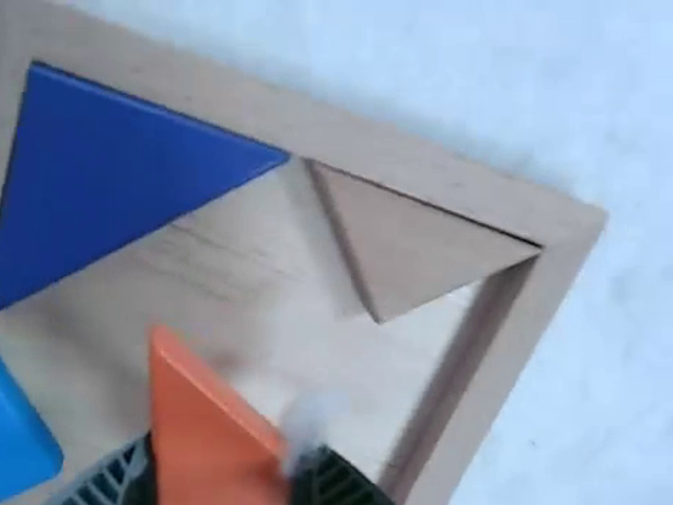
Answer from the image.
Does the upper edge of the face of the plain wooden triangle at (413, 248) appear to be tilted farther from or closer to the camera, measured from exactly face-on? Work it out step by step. Normal (right, down, forward): [0.28, 0.18, -0.94]
Result: closer
